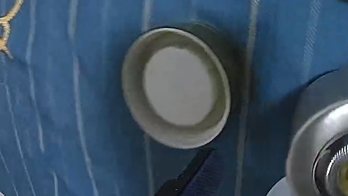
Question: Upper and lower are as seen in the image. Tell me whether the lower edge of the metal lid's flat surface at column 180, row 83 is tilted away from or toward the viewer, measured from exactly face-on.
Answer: away from the viewer

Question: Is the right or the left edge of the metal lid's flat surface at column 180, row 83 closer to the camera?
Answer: the right edge

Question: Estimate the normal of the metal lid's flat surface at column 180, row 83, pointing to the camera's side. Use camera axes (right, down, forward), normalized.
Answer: [-0.43, 0.33, -0.84]

